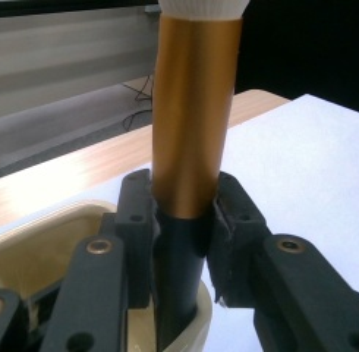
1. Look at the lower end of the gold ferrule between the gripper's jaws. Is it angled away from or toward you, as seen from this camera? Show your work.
Ends: lower <179, 218>; upper <204, 17>
Axis, upper to lower (right, down, forward): (-0.11, 0.91, 0.39)
Result: Away from me
